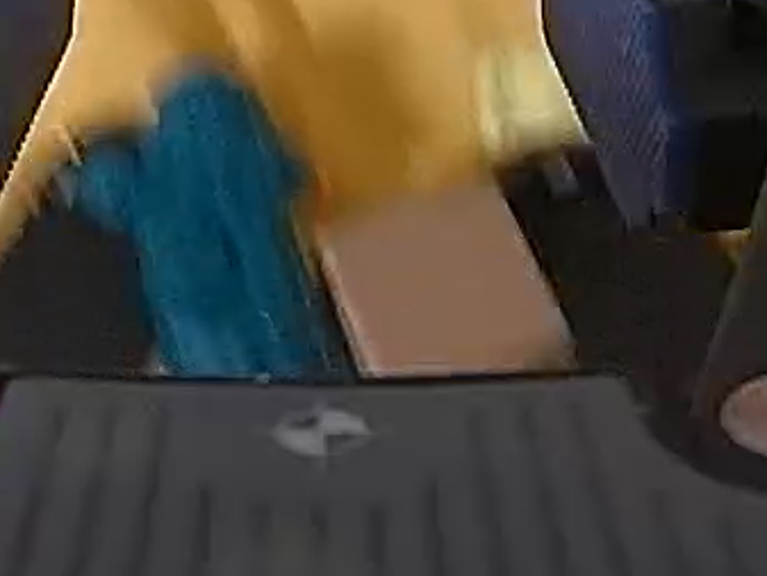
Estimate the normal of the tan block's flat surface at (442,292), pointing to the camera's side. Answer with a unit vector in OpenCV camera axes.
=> x=0.01, y=-0.44, z=-0.90
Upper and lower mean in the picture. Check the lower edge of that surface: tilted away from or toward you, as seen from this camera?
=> Toward
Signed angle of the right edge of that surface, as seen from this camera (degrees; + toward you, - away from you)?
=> -2
